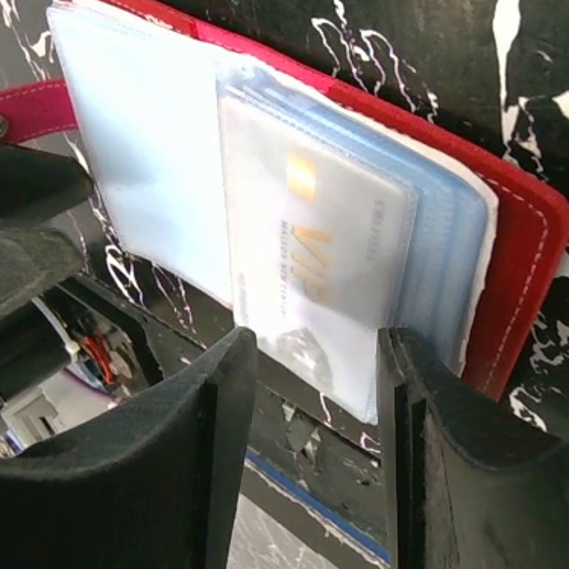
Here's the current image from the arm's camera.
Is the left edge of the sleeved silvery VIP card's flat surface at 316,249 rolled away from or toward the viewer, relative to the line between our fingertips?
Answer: away
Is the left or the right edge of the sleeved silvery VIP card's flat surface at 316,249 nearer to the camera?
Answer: right
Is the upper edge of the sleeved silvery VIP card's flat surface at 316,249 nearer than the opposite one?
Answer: yes
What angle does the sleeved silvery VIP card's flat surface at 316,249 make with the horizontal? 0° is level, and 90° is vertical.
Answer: 2 degrees
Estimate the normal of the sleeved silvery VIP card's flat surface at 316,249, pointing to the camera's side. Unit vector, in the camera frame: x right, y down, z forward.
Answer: x=-0.67, y=0.53, z=-0.52
